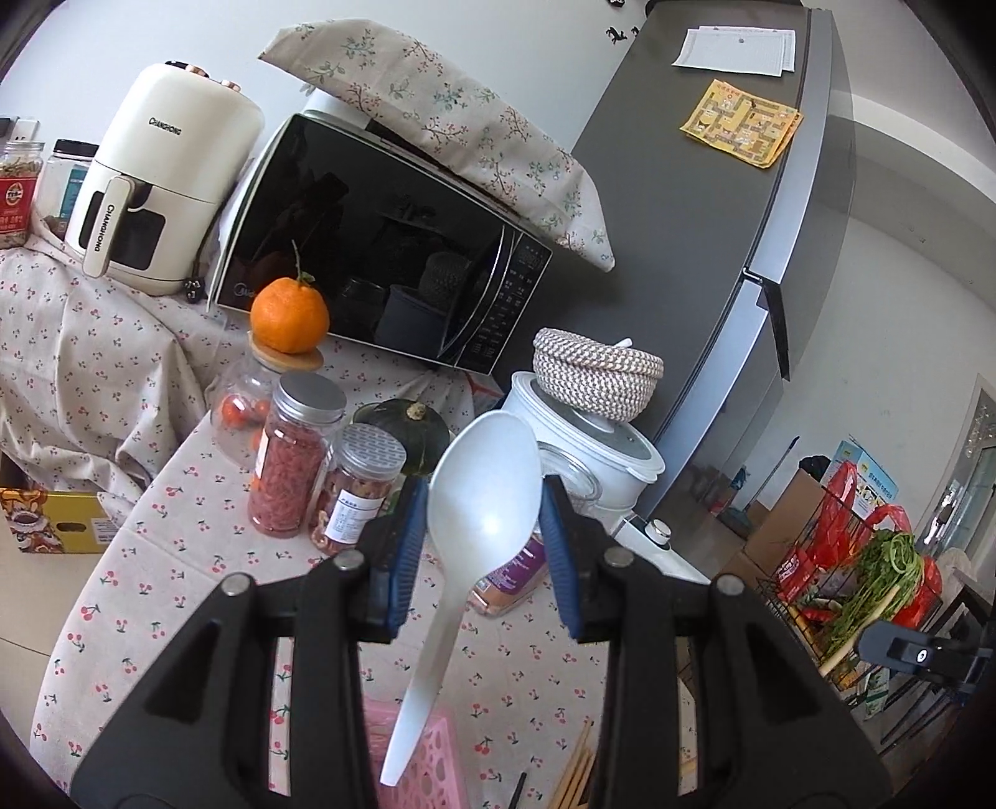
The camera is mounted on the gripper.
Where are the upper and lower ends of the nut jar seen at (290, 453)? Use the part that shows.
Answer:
(315, 373) and (270, 535)
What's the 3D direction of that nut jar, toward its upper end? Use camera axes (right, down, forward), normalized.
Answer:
[0.45, -0.86, -0.24]
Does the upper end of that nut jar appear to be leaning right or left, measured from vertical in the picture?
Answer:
Right.
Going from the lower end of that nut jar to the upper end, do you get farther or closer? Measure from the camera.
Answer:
Closer.
